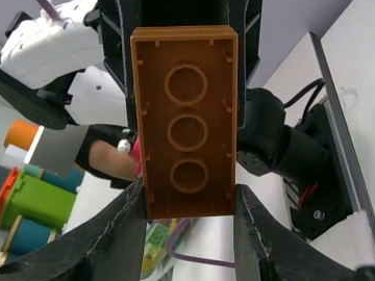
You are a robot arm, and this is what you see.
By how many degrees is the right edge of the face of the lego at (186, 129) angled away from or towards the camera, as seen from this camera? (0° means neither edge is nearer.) away from the camera by 1°
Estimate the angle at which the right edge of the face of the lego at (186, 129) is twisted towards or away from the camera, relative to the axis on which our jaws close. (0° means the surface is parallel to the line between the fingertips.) away from the camera by 3°
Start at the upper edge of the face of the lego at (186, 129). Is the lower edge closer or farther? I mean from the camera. farther
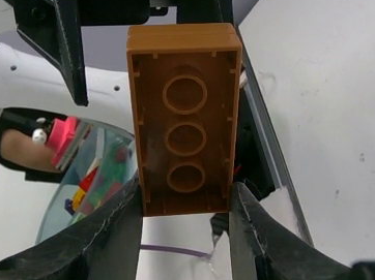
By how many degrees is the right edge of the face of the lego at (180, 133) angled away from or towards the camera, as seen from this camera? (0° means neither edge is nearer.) away from the camera by 4°
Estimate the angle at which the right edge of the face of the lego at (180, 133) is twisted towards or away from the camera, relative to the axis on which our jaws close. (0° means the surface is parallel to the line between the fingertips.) away from the camera by 6°
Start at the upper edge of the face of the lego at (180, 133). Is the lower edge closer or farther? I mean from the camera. farther
